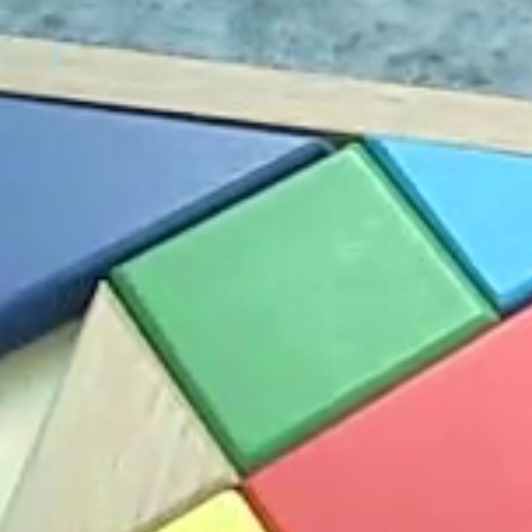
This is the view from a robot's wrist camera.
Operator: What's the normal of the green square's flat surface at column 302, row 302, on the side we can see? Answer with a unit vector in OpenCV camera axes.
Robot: [-0.20, -0.56, -0.81]
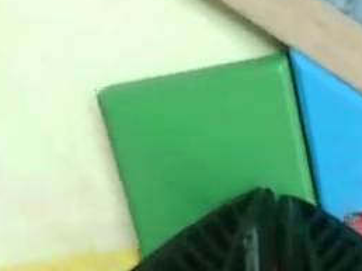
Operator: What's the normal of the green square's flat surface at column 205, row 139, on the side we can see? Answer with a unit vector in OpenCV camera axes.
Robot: [-0.15, 0.34, -0.93]
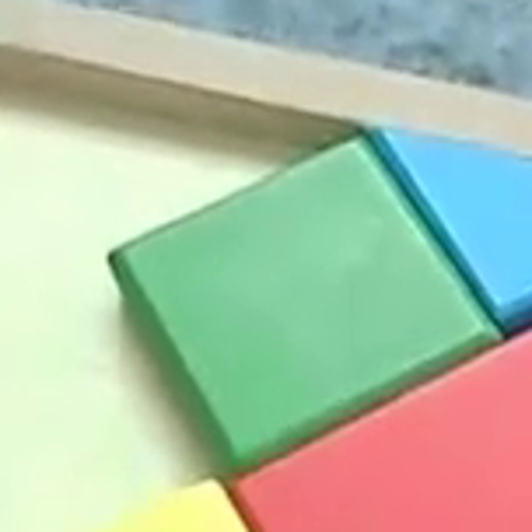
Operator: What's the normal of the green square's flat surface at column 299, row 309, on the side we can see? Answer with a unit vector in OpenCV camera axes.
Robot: [-0.11, -0.57, -0.82]
